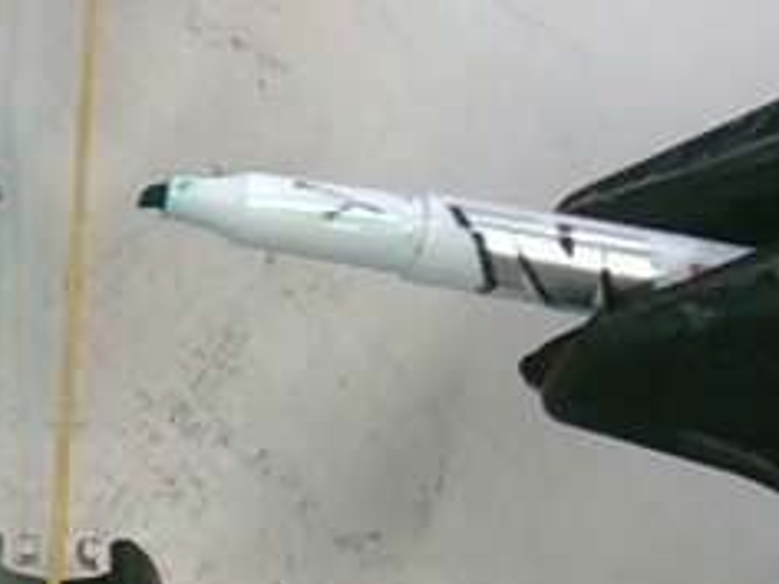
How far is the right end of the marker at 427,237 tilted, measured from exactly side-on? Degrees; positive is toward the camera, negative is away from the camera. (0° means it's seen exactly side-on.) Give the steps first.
Ends: right 733,289; left 141,189
Axis, left to right (right, down, forward): (0.94, 0.18, 0.28)
Result: -17

